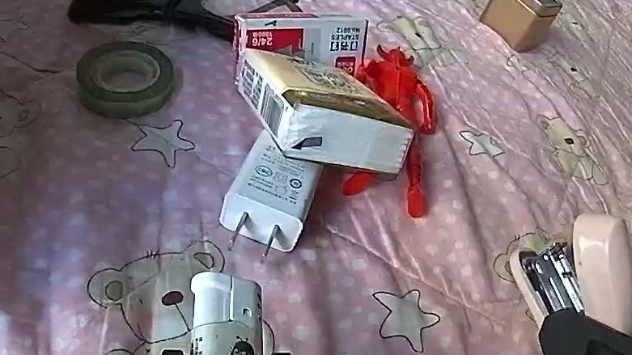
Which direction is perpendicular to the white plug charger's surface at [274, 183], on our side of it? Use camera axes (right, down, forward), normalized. x=0.27, y=-0.66, z=-0.70
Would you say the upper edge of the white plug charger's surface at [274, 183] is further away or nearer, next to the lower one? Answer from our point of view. further away
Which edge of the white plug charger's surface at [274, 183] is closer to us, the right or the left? left
